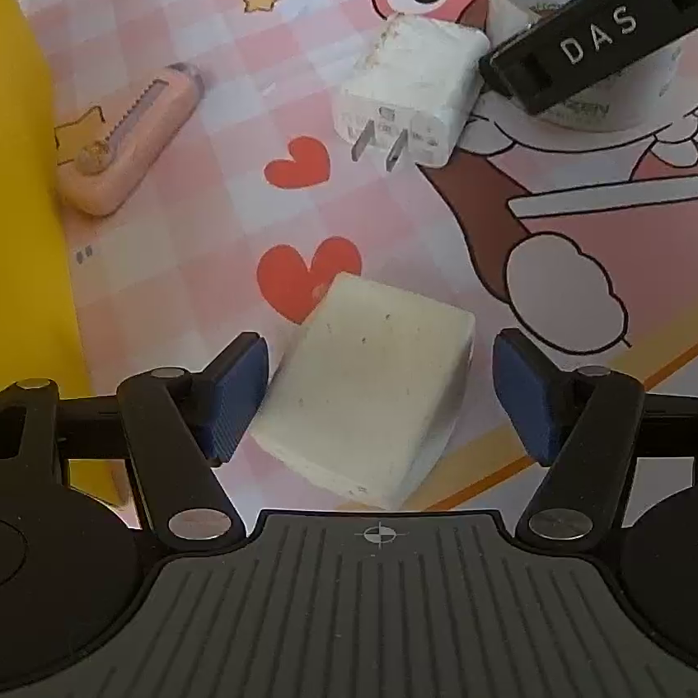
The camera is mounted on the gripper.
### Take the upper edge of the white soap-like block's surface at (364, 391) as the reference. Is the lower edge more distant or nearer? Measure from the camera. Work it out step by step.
Normal (right, down, forward): x=-0.14, y=-0.38, z=-0.91
Result: nearer

